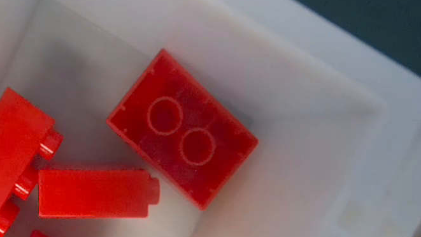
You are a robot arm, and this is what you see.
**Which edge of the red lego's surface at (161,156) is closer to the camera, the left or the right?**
the left edge

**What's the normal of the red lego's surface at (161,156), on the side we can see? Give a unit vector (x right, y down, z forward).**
x=0.29, y=-0.09, z=-0.95

